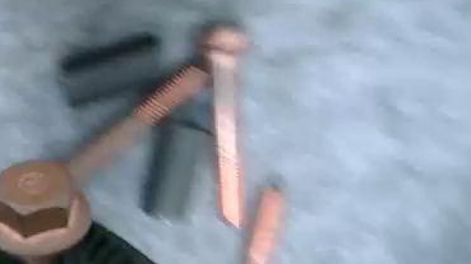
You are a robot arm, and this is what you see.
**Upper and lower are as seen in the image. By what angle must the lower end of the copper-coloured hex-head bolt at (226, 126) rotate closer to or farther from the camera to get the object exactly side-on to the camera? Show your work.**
Ends: lower (232, 227); upper (220, 25)
Axis, upper to lower (right, down, forward): [0.05, 0.94, 0.35]
Result: turn it 20° closer to the camera

